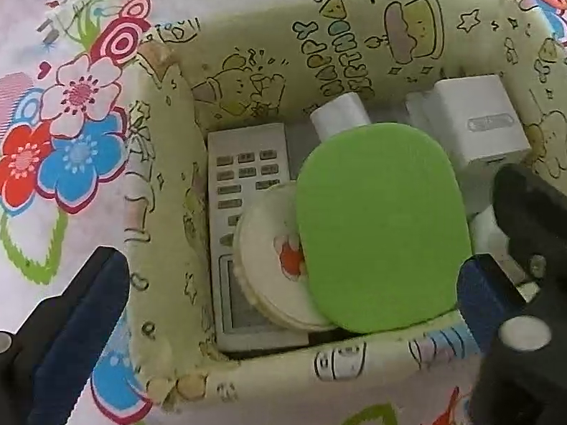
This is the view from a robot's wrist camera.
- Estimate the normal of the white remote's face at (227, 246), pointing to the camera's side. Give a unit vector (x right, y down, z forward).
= [-0.12, -0.33, -0.94]
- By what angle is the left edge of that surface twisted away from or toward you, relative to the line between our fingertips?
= 7° away
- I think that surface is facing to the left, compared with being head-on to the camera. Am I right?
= yes
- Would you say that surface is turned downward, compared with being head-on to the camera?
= no
